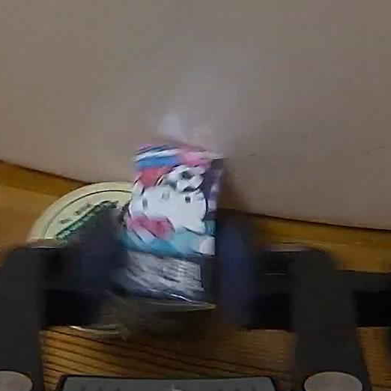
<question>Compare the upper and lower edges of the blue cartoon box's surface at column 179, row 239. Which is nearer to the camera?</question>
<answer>the lower edge</answer>
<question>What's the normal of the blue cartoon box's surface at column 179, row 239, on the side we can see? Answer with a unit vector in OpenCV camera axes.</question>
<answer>(-0.05, -0.50, -0.87)</answer>
